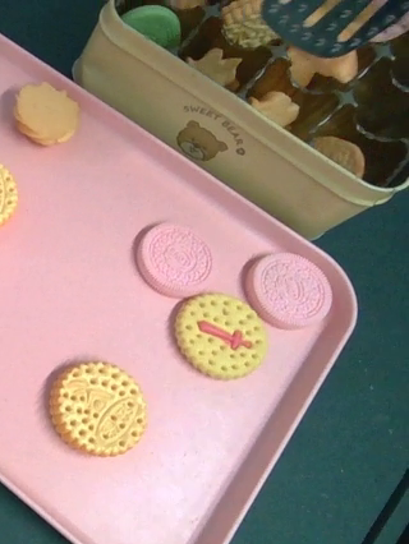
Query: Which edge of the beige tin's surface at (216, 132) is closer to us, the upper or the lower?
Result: The upper edge
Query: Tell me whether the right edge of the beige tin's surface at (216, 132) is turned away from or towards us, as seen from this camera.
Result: Towards us
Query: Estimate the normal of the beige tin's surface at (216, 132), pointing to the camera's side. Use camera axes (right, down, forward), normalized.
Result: (-0.41, 0.66, -0.63)
